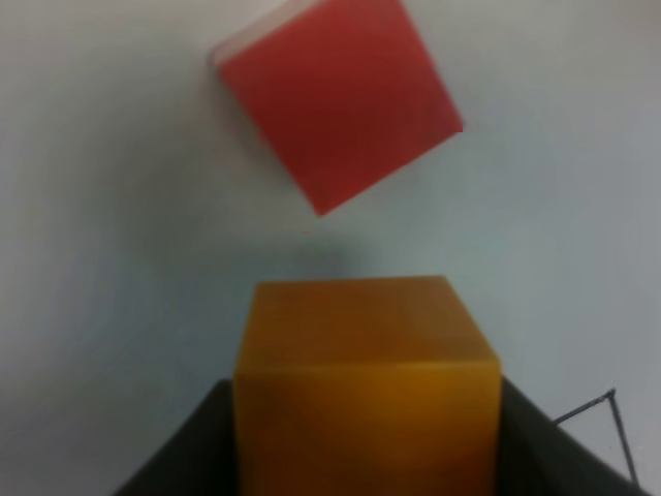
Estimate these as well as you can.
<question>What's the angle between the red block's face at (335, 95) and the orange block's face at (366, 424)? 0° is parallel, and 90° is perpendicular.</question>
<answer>13 deg</answer>
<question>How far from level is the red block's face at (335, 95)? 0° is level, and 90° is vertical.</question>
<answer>3 deg</answer>
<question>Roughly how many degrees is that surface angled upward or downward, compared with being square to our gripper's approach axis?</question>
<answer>upward by 1 deg</answer>
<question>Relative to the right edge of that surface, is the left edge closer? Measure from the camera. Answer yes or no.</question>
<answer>yes</answer>
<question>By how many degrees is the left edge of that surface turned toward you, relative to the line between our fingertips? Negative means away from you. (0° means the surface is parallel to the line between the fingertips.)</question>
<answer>9</answer>
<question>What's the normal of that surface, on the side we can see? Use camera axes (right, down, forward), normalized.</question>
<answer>(0.18, 0.36, -0.92)</answer>
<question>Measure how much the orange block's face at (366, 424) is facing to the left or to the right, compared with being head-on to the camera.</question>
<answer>to the right by 6 deg</answer>
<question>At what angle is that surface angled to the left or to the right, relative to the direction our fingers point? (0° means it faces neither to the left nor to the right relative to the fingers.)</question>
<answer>to the right by 1 deg</answer>
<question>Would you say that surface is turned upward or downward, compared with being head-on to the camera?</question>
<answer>downward</answer>
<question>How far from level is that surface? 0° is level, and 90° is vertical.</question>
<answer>15 deg</answer>
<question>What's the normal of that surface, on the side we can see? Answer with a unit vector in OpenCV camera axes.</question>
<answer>(0.04, 0.19, -0.98)</answer>
